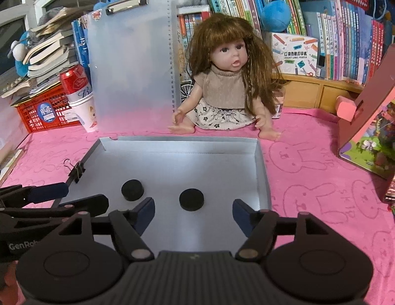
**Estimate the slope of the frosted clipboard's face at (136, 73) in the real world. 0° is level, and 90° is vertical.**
70 degrees

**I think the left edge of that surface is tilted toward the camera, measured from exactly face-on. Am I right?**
no

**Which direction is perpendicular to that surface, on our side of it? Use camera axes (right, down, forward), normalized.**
[-0.14, 0.38, -0.91]

